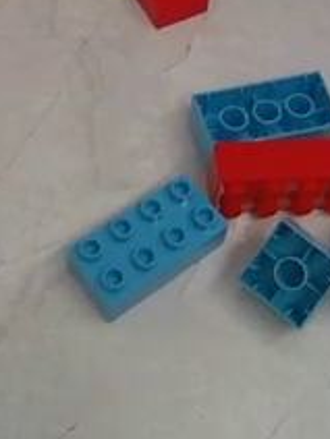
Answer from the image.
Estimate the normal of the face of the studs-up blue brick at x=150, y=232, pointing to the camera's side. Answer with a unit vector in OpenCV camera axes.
x=0.06, y=-0.45, z=-0.89
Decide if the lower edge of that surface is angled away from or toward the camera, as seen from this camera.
Toward
